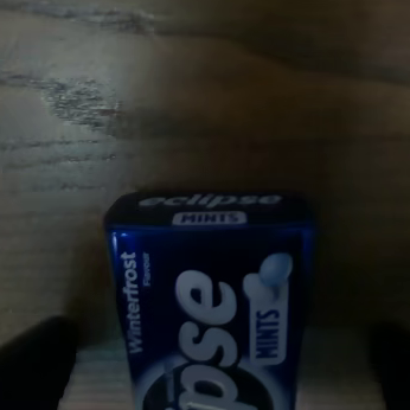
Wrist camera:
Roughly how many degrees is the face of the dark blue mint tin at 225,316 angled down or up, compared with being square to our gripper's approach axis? Up by 18 degrees
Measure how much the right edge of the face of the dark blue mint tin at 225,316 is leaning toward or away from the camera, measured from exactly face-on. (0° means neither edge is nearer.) Toward by 2 degrees
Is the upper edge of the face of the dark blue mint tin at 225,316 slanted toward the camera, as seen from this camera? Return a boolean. True
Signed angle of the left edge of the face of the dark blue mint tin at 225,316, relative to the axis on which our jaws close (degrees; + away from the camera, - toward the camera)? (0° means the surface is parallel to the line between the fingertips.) -3
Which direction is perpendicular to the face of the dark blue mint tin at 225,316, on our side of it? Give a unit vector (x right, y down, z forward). (-0.08, 0.29, -0.95)
